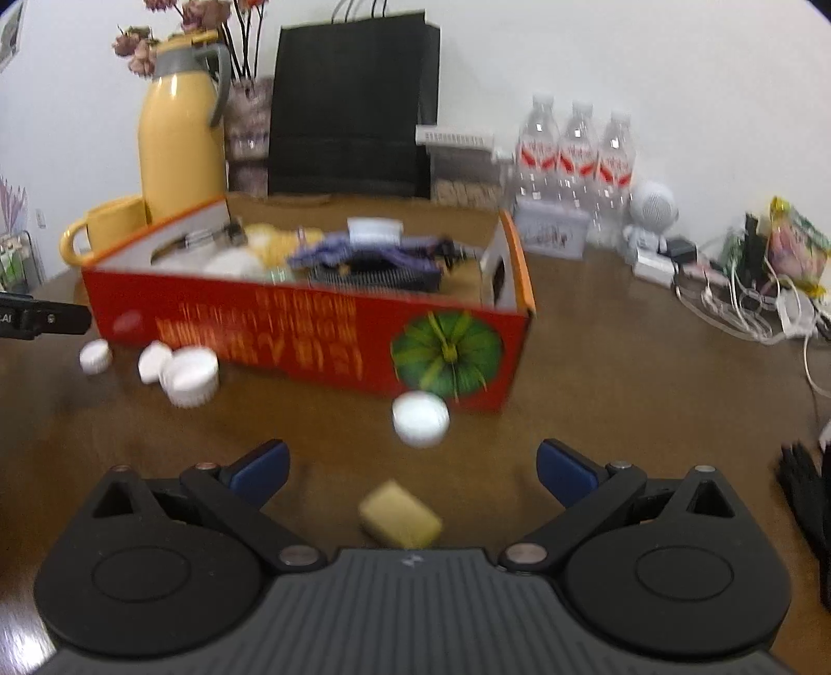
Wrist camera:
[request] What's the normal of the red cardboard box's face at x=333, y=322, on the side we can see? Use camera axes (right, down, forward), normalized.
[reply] [-0.15, 0.54, -0.82]
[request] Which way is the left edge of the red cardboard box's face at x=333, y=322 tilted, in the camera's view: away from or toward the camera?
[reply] away
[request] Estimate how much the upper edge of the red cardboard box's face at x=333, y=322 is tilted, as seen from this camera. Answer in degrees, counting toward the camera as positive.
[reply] 33
